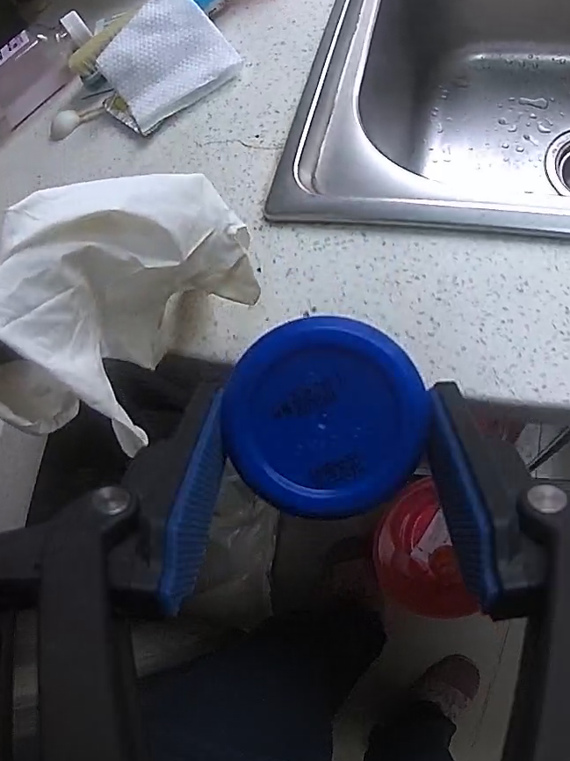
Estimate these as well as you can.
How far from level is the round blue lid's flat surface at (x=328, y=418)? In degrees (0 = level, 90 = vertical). 22 degrees.
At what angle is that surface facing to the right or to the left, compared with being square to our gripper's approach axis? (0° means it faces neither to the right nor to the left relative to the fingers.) Left by 5 degrees.
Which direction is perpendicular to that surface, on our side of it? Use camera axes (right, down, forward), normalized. x=-0.15, y=0.07, z=-0.99
